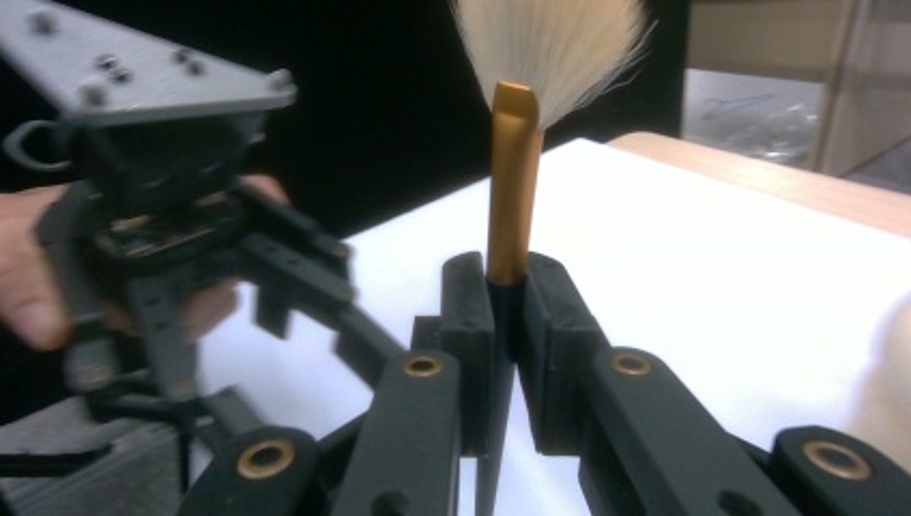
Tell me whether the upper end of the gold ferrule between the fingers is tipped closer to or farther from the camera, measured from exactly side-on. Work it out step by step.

Ends: upper (522, 83); lower (506, 284)
Axis, lower to upper (right, down, forward): (0.01, -0.88, -0.48)
Result: closer to the camera

